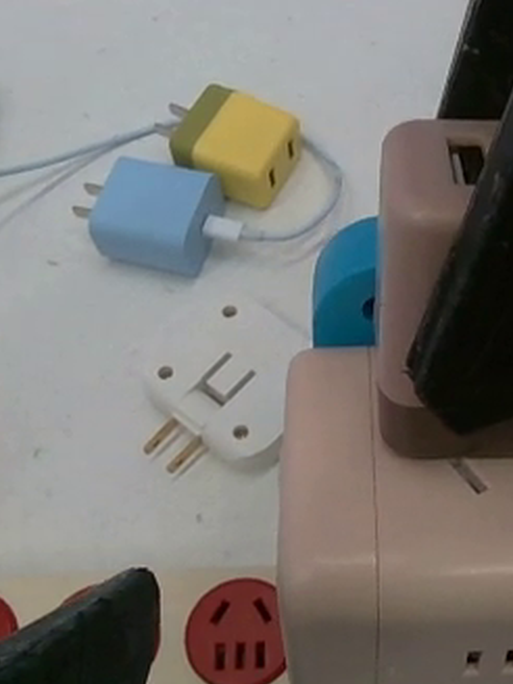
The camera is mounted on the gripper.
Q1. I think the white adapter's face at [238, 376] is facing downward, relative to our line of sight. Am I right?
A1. no

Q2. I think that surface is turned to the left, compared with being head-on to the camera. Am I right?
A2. yes

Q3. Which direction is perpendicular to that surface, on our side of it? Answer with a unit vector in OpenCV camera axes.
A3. (-0.16, -0.49, -0.86)

